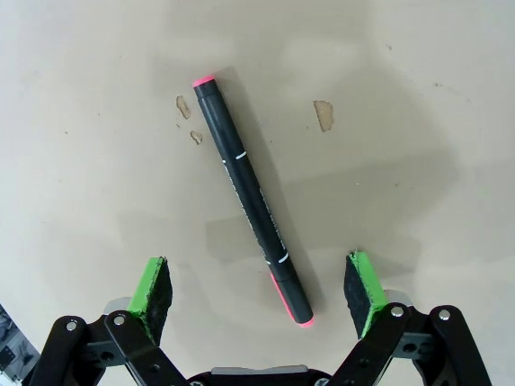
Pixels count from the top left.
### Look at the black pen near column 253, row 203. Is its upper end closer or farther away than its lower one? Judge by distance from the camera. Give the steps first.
Ends: upper column 200, row 79; lower column 307, row 327
Axis, lower to upper (right, down, forward): x=-0.37, y=-0.87, z=-0.34
Result: Closer.

